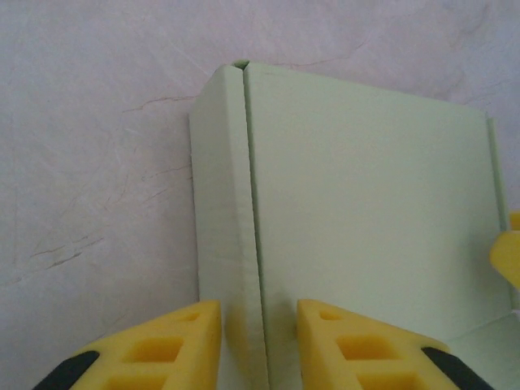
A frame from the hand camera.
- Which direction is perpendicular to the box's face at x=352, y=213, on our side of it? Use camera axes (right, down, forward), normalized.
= (0.51, -0.08, -0.85)
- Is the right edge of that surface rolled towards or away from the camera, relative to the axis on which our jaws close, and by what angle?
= Away from the camera by 30°
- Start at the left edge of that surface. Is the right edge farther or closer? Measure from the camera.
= Farther
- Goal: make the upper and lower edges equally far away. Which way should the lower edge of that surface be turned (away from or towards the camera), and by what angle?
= Turn it away from the camera by 3°
